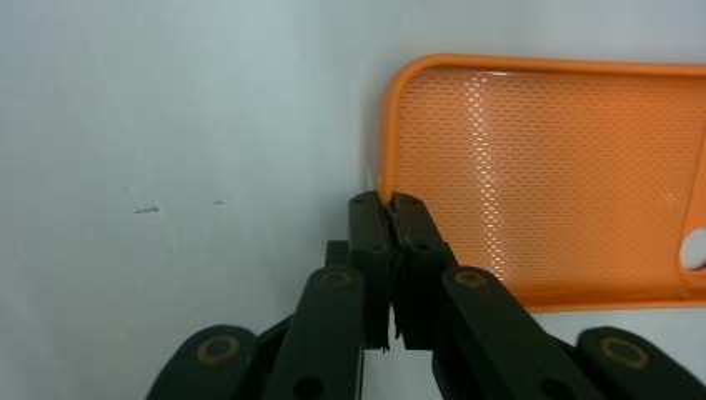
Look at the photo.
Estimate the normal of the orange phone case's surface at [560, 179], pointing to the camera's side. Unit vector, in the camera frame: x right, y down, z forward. x=0.13, y=0.23, z=-0.96
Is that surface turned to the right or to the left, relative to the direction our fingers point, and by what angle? 7° to the right
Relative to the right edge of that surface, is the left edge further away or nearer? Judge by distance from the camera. nearer
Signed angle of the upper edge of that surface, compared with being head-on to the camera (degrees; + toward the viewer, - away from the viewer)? 13
